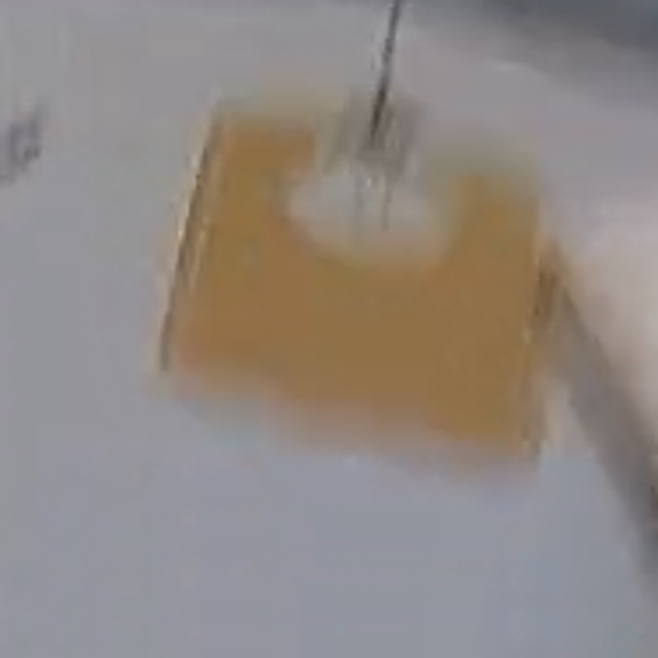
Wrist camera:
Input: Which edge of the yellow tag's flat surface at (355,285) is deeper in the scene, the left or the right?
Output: The right edge.
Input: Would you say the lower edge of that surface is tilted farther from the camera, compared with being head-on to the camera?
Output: No.
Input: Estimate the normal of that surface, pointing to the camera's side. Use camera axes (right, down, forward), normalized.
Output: [0.25, -0.85, -0.46]
